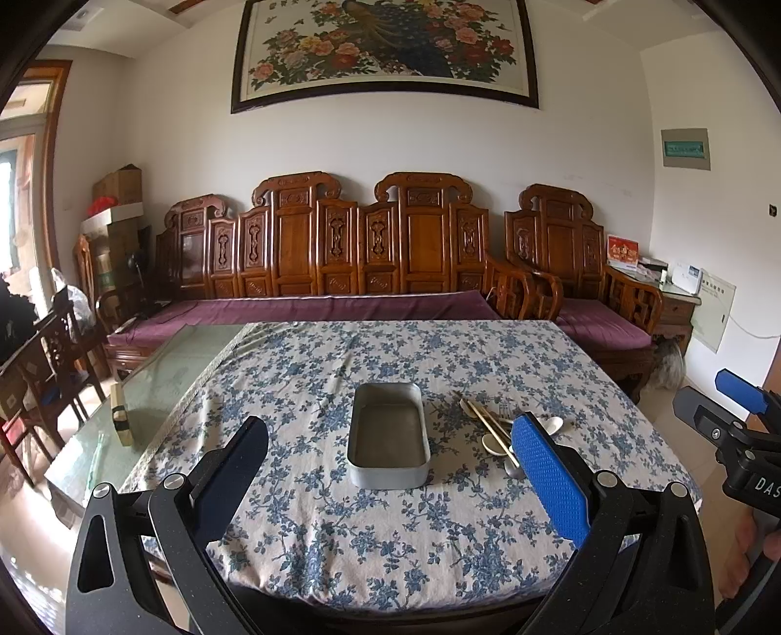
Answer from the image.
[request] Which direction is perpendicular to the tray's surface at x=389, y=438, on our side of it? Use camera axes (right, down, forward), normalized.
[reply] (-0.02, -0.92, -0.40)
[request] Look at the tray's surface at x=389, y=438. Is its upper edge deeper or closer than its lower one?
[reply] Deeper.
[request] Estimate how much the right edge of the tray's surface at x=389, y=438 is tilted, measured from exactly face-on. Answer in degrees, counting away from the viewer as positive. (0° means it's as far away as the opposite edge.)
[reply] -1
